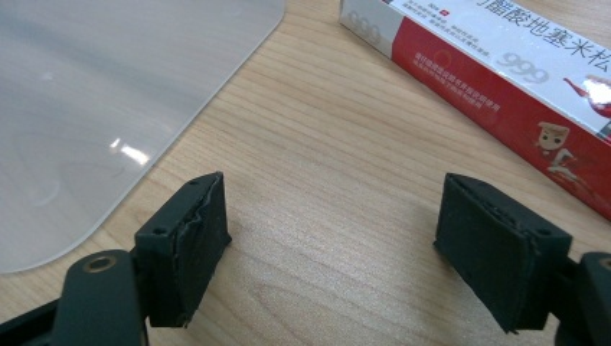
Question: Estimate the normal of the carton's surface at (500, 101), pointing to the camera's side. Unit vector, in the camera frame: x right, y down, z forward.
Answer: x=-0.78, y=0.50, z=-0.37

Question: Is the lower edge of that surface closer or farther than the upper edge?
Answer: farther

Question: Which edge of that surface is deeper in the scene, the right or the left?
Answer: the left edge

